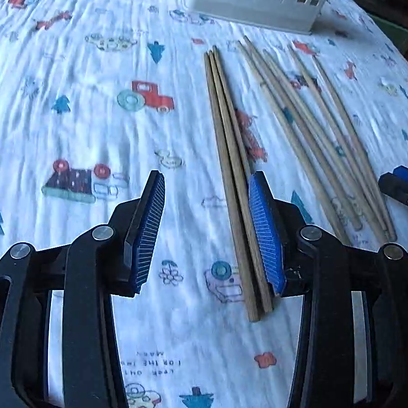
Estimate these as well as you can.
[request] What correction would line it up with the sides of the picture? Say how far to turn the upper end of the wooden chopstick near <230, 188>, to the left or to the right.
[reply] turn it 10 deg right
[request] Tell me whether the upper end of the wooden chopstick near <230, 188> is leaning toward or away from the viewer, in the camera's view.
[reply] away
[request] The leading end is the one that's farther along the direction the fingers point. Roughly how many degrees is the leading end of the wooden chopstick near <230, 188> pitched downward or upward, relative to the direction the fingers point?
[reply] 35 deg up
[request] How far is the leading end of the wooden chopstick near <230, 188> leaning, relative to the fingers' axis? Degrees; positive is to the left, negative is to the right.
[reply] 9
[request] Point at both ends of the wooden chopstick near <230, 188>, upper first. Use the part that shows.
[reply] <204, 53> and <253, 321>
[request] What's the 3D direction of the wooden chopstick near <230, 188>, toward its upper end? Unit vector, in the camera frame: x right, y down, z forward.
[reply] x=-0.12, y=-0.93, z=0.35
